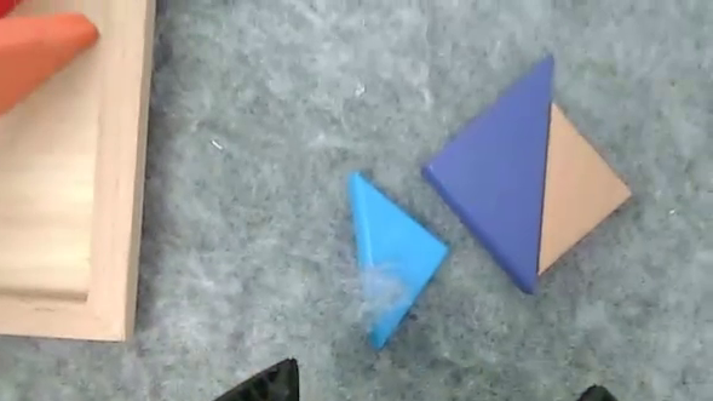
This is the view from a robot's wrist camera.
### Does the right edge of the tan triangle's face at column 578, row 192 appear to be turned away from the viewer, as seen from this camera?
yes

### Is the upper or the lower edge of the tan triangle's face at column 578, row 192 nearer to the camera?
the lower edge

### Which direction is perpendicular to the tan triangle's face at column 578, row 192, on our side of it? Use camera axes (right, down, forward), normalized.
x=0.10, y=-0.13, z=-0.99

